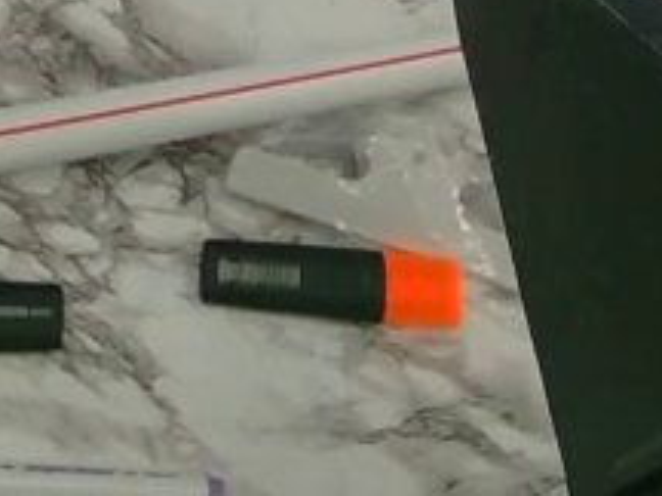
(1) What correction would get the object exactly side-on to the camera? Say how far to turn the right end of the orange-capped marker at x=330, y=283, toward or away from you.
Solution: Turn it toward me by 16°
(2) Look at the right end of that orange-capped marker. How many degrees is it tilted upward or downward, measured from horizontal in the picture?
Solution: Downward by 6°
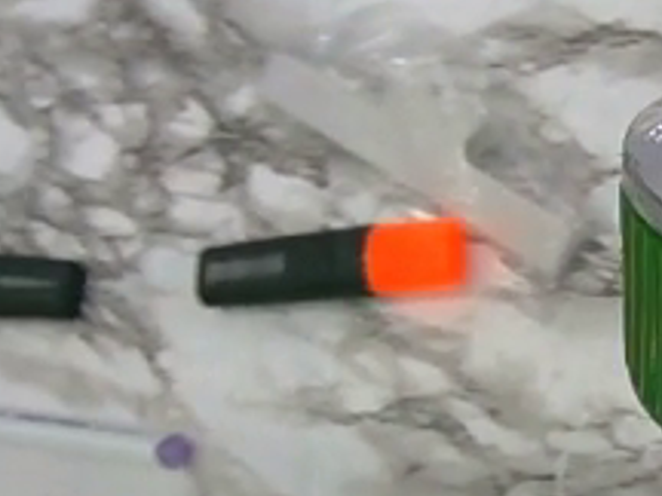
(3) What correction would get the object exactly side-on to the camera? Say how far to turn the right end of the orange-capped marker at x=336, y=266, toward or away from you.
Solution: Turn it away from me by 31°
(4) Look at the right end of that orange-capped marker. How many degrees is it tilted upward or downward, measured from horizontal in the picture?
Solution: Upward by 6°
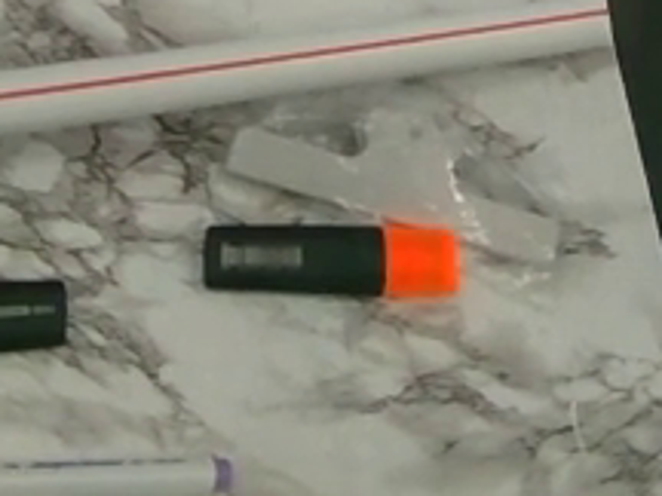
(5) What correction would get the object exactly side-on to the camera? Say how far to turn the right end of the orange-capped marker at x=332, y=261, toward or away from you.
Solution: Turn it toward me by 15°
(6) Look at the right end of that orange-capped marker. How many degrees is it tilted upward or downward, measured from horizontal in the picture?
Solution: Downward by 1°
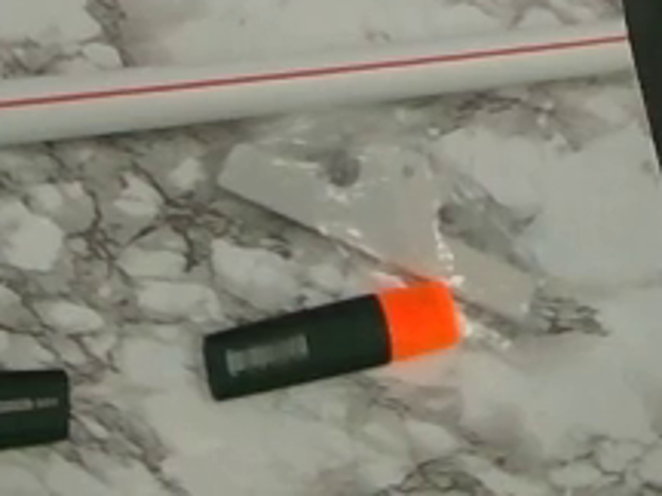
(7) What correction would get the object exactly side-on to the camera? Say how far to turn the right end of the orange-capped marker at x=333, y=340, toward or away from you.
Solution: Turn it toward me by 21°
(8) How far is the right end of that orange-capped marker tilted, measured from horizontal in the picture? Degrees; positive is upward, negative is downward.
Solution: 14
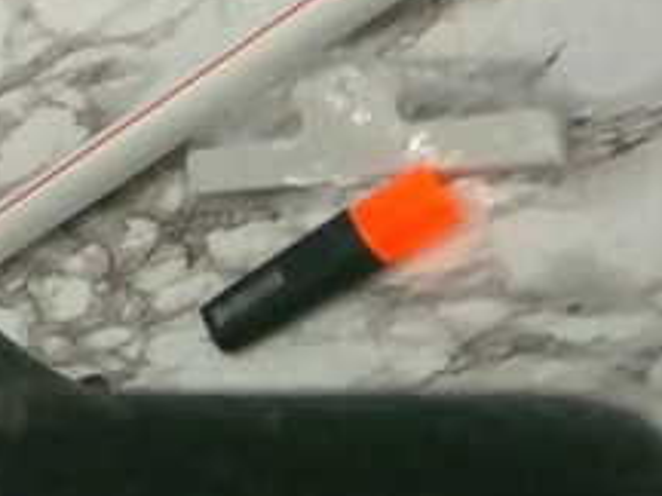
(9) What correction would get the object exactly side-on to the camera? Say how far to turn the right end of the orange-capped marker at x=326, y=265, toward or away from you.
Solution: Turn it away from me by 13°
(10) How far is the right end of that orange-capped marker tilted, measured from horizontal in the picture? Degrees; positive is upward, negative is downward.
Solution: 31
